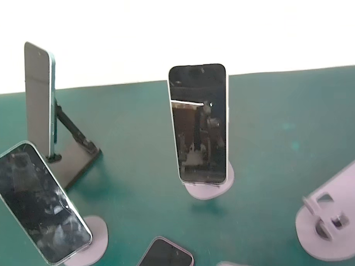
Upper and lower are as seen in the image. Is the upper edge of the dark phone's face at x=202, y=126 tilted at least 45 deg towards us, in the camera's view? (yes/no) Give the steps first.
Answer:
Normal (right, down, forward): [-0.26, 0.37, -0.89]
Result: no
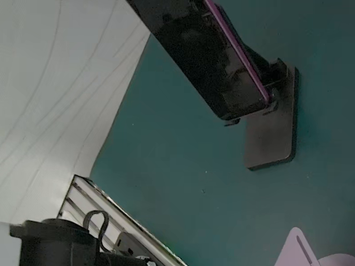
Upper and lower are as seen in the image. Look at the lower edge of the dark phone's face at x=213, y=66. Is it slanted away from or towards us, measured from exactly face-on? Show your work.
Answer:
Normal (right, down, forward): [-0.34, 0.72, -0.61]
Result: away from us
